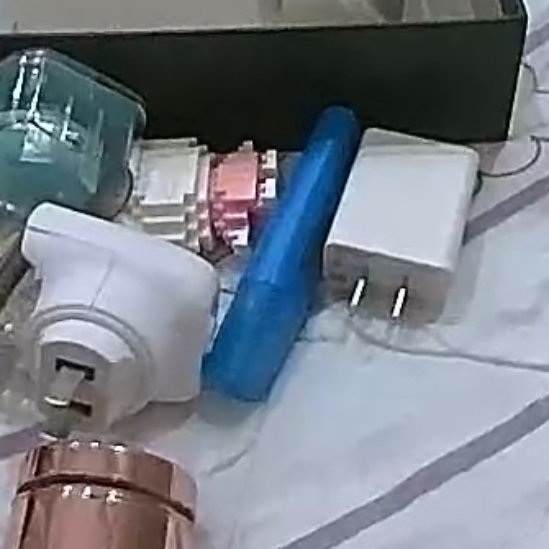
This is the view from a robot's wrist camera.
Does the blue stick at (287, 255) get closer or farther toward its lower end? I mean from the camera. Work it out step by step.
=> Ends: lower (229, 403); upper (342, 106)
Axis, upper to lower (right, down, forward): (-0.31, 0.84, -0.45)
Result: closer
